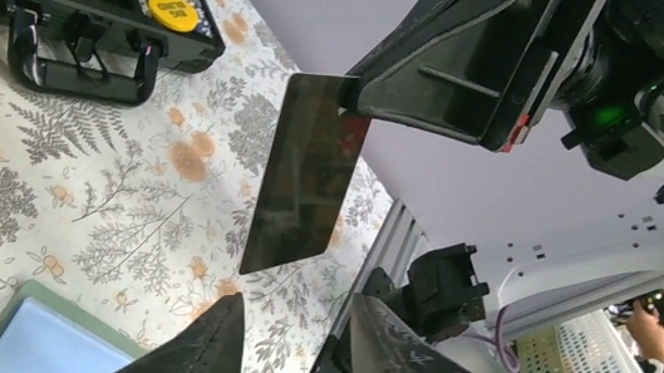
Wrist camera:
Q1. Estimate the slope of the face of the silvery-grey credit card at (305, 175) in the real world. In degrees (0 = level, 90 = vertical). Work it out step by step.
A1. Normal (right, down, forward): [0.59, 0.36, -0.73]
Up: [0.76, -0.48, -0.45]
Result: 53 degrees

